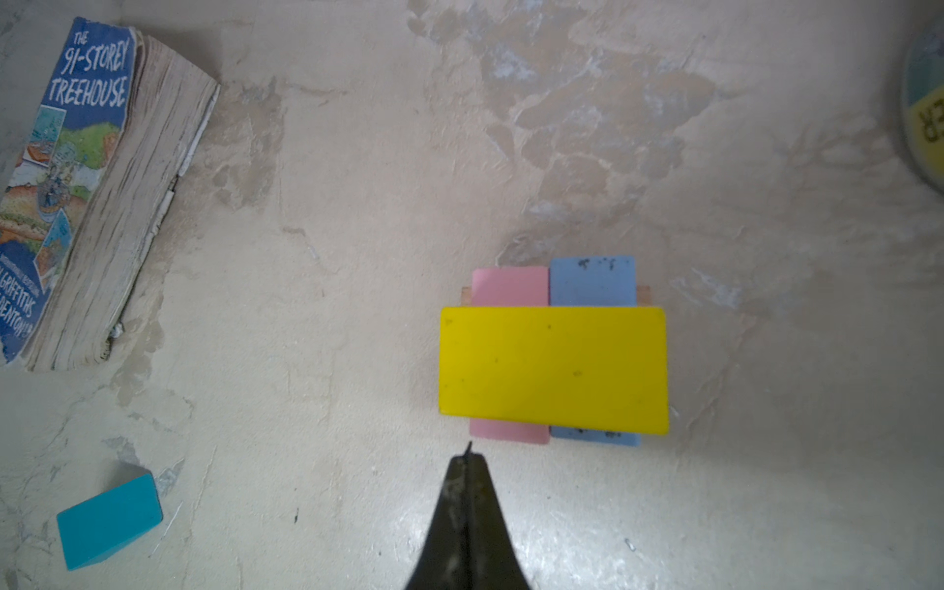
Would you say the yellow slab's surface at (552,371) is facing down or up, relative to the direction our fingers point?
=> Up.
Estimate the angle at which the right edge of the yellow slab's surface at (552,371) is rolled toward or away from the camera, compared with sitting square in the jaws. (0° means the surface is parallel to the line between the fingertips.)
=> Toward by 15°.
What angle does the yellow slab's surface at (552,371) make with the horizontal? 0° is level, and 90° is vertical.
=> 2°.
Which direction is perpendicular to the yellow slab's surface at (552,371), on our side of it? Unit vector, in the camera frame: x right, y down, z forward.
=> (-0.23, -0.10, -0.97)
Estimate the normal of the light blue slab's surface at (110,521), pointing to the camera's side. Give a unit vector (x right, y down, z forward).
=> (0.42, -0.46, -0.78)
